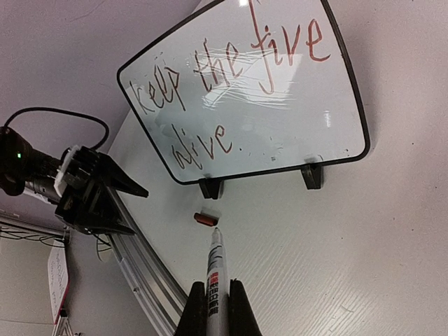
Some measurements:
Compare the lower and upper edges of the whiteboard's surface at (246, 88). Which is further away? Lower.
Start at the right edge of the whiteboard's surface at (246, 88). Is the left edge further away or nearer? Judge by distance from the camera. Further away.
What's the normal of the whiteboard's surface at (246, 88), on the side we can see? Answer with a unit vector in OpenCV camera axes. (-0.40, 0.60, -0.69)
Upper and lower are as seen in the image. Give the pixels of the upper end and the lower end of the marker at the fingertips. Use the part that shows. (217, 228) and (218, 335)
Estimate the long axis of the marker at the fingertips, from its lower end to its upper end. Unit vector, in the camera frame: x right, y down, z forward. (-0.03, -0.07, 1.00)
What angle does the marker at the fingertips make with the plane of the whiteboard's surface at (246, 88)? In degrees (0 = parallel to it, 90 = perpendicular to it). 46°.
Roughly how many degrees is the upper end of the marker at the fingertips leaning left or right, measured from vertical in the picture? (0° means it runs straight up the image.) 0°.
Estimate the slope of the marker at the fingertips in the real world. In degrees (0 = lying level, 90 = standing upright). 45°.
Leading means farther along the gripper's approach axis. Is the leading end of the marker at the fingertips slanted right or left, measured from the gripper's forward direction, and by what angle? Left by 1°.
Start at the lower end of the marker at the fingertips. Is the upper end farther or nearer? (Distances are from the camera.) Farther.
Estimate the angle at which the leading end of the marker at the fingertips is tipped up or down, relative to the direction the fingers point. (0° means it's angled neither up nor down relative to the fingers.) Down by 22°.
